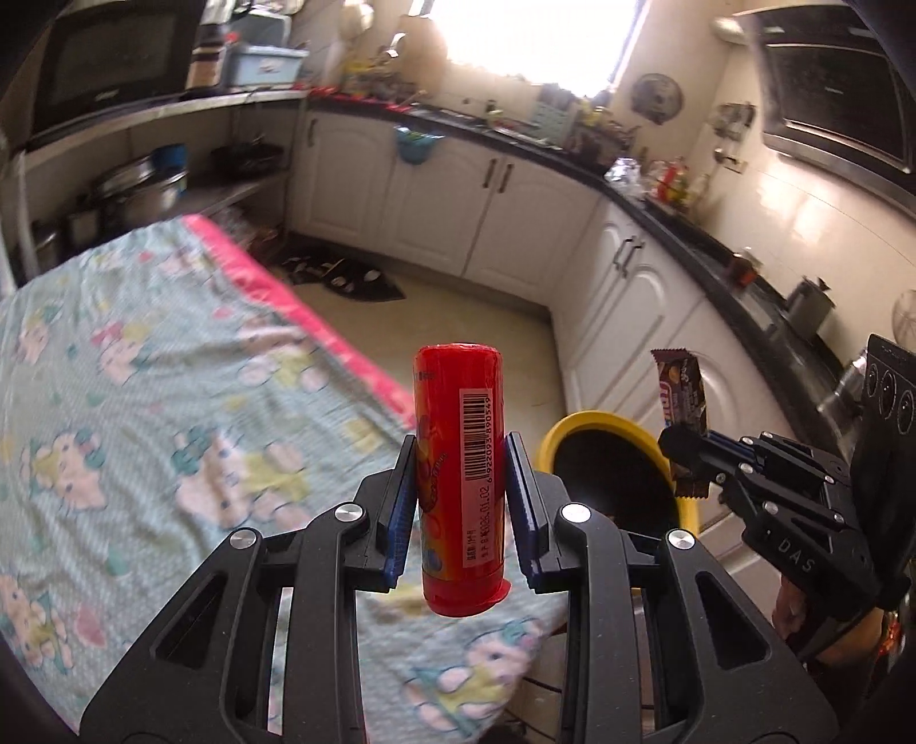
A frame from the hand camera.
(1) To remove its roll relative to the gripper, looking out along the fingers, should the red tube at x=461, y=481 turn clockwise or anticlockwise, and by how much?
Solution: 0°.
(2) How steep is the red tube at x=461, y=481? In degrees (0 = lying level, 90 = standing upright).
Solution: 39°.
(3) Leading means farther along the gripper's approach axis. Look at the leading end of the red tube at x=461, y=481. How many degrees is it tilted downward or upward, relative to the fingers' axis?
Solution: Up by 68°.
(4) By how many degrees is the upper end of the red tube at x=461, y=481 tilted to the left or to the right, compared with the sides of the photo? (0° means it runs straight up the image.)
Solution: 0°.
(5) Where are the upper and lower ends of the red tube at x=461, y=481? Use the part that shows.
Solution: x=461, y=344 and x=461, y=616
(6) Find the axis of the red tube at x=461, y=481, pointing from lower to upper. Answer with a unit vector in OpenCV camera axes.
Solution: [0.00, -1.00, 0.09]
